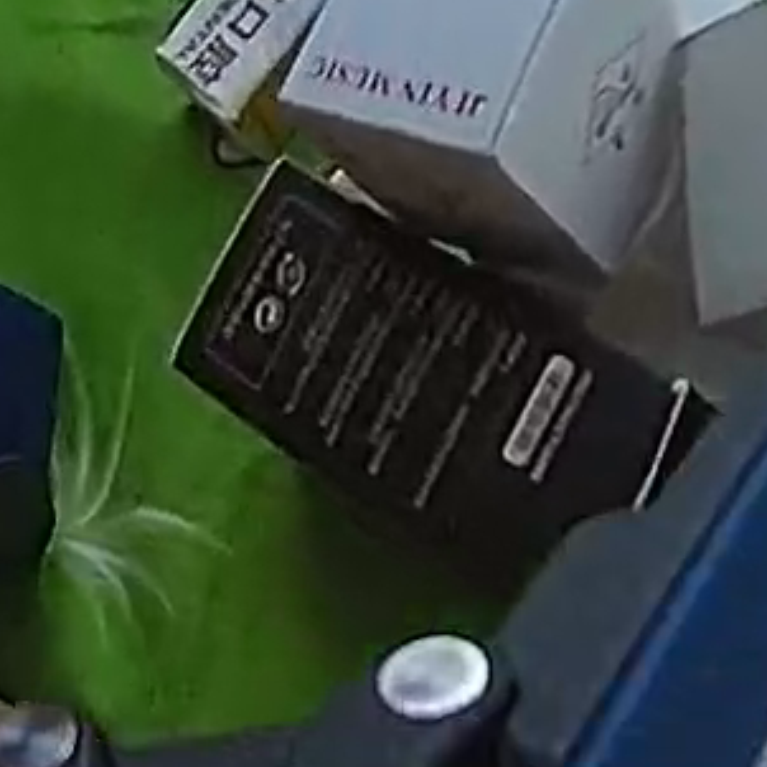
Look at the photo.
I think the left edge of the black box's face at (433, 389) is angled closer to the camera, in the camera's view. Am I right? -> no
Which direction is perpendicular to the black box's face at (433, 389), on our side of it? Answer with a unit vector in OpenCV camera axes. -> x=-0.52, y=-0.29, z=-0.80
